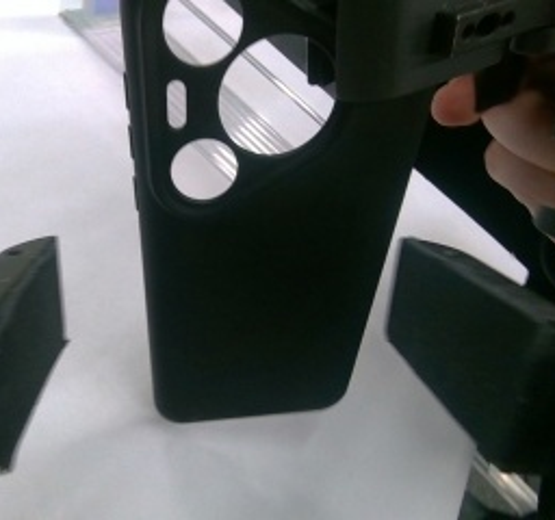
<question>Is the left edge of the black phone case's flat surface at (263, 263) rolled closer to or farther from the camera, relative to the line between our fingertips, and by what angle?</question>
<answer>closer by 5°</answer>
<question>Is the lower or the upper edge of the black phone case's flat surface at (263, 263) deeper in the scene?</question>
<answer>lower</answer>
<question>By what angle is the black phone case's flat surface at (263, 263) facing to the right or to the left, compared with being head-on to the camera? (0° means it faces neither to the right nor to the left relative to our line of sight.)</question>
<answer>right by 16°</answer>
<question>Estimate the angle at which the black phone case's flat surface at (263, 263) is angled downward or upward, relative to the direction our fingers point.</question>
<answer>down by 19°</answer>
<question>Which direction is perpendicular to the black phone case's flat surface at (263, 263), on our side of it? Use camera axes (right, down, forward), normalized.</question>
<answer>[0.25, 0.59, -0.77]</answer>
